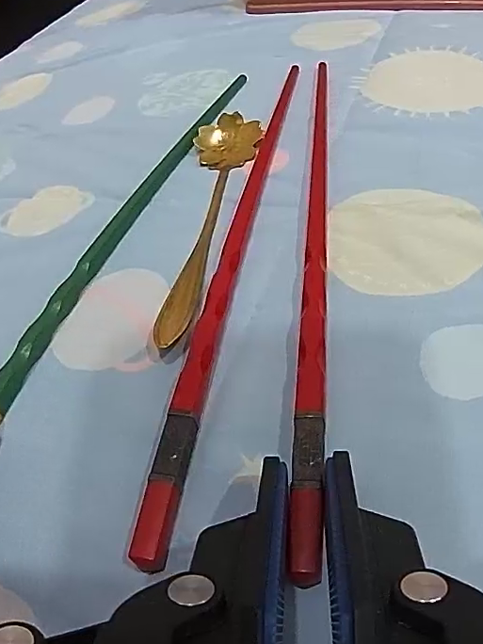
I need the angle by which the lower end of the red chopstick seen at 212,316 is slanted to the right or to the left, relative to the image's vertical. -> 17 deg left
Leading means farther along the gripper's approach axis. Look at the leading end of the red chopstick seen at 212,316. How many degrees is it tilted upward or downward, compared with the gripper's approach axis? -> 35 deg up
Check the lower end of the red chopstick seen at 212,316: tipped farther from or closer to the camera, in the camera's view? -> Closer
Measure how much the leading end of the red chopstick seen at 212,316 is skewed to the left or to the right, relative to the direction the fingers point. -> 8 deg right
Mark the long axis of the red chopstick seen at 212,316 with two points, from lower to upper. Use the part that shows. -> 143,570 and 295,65
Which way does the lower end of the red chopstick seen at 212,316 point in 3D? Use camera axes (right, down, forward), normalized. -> (-0.19, 0.75, -0.63)
